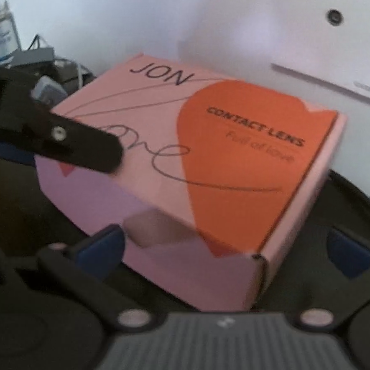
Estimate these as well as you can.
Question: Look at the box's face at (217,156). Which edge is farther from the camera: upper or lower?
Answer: Upper.

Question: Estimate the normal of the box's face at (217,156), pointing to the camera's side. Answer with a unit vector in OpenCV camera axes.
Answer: [-0.10, -0.65, -0.75]

